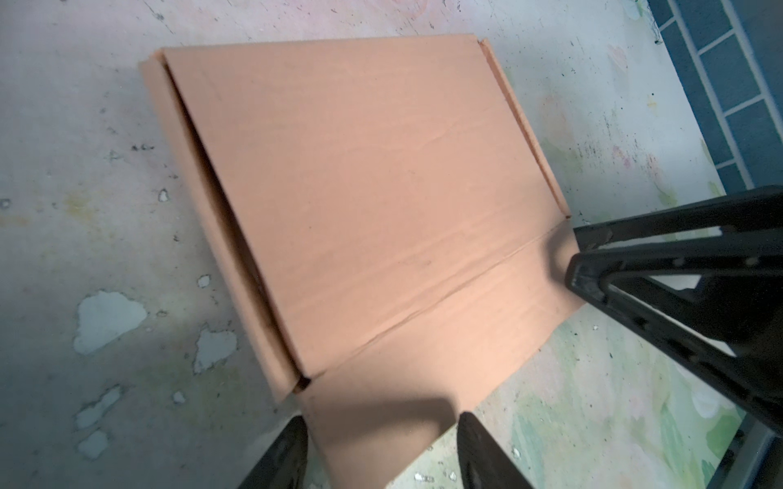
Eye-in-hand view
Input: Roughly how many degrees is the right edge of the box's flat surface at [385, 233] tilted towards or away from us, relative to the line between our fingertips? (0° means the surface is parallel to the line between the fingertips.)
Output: away from us by 22 degrees
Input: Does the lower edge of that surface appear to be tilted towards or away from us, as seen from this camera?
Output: towards us
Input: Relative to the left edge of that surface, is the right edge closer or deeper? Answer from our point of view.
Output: deeper
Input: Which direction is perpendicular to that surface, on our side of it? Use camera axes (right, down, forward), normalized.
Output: (0.42, -0.28, -0.86)
